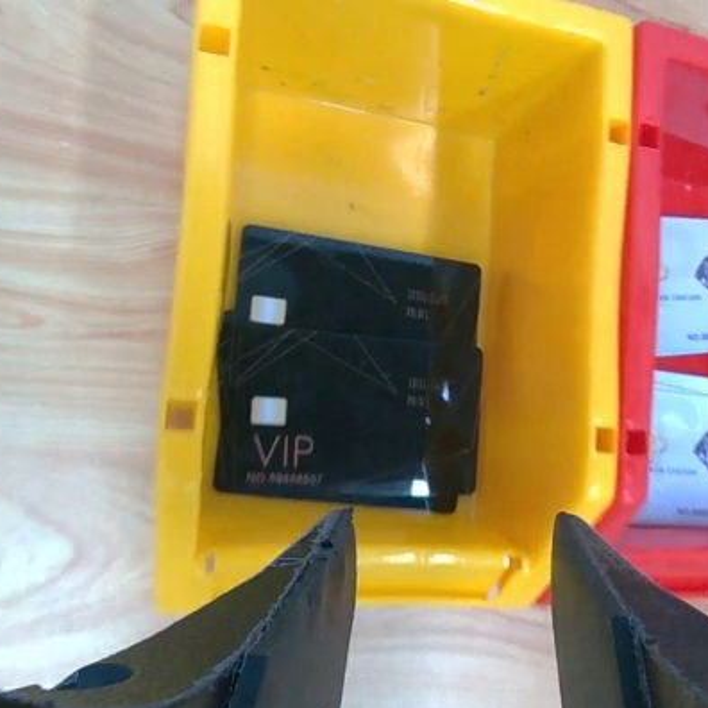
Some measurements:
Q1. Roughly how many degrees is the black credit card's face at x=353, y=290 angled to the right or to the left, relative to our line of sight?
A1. 14° right

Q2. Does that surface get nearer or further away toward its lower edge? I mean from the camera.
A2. Nearer

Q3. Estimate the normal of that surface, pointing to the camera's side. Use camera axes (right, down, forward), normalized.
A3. [0.23, -0.13, -0.96]

